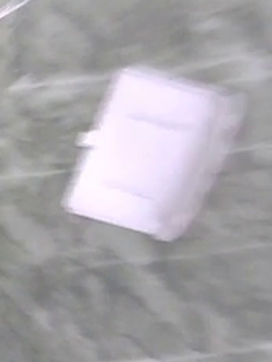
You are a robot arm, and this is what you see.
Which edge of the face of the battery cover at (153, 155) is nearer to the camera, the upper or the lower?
upper
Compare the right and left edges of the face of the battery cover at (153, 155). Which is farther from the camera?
right
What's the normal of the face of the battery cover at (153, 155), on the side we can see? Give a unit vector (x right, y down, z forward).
x=0.37, y=0.31, z=-0.88
